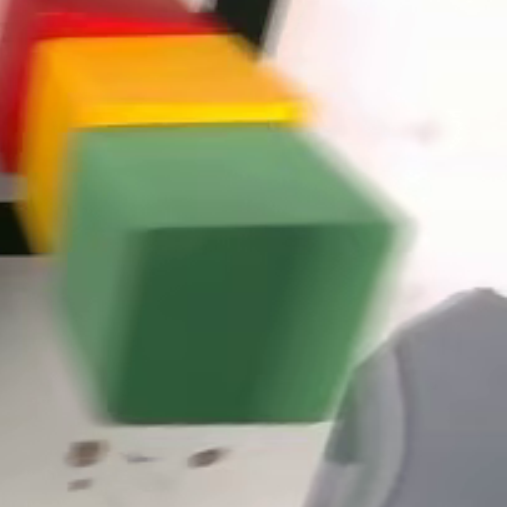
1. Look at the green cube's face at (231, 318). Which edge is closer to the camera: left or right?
Left
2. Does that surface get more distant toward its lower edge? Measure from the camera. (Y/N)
Y
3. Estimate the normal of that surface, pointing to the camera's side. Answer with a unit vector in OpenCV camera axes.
[0.33, 0.48, -0.81]
